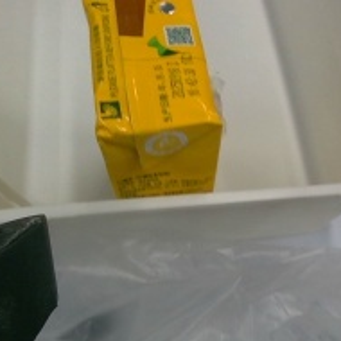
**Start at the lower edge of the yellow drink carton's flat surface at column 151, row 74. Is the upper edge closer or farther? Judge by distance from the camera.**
farther

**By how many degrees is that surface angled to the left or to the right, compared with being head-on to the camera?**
left by 5 degrees

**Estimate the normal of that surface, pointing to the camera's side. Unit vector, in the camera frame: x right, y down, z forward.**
x=-0.04, y=-0.47, z=-0.88

